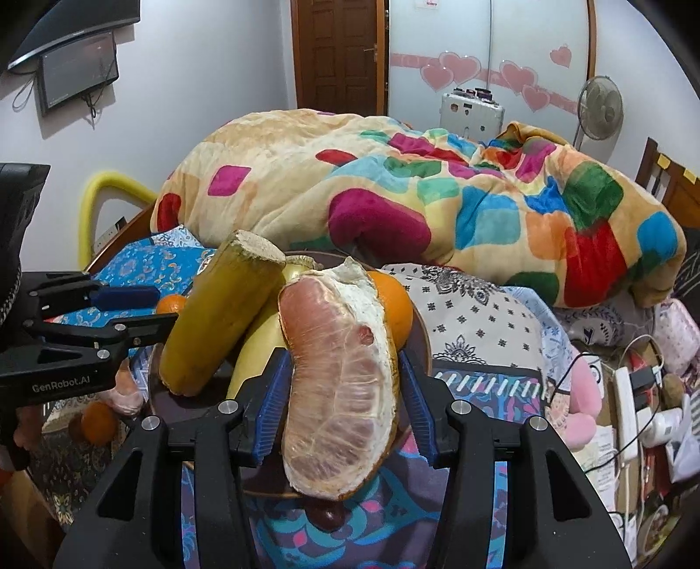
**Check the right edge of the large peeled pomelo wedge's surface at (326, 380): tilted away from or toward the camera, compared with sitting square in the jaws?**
toward

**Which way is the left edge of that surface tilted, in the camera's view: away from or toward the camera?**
away

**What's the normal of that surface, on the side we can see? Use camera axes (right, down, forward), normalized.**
(-0.35, -0.36, -0.87)

